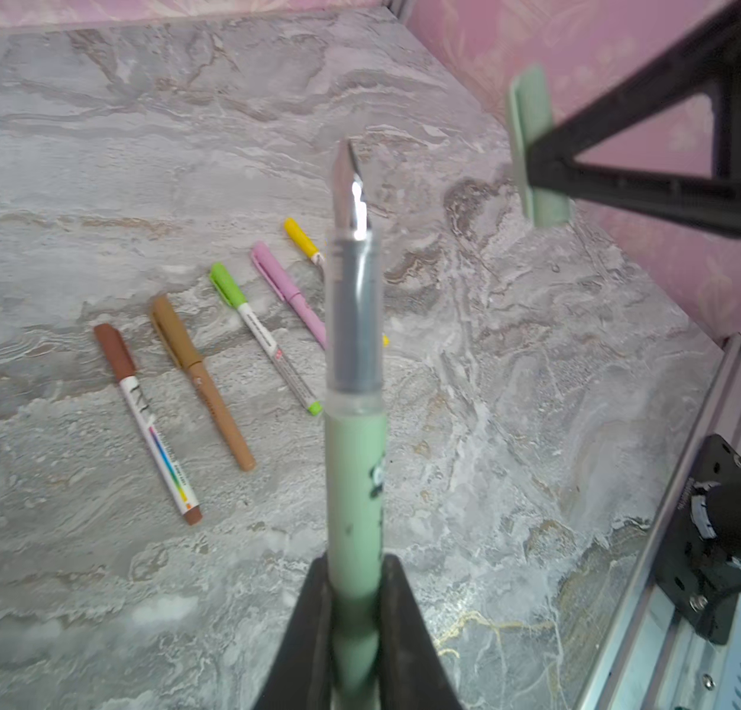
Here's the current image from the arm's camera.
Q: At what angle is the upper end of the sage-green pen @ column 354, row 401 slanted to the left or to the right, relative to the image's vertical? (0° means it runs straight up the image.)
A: 0°
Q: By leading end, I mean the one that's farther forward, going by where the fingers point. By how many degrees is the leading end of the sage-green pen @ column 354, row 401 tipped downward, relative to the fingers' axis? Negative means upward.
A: -74
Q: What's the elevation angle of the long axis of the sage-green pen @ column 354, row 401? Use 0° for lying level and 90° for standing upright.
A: 37°
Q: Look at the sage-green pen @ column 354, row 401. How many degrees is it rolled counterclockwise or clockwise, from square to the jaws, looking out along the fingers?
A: 0°
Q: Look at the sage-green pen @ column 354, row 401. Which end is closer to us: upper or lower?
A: Upper
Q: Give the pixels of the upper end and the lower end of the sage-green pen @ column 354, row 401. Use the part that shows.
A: column 352, row 140 and column 356, row 707
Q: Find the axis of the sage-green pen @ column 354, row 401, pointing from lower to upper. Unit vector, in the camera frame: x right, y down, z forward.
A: (0.00, -0.98, -0.20)
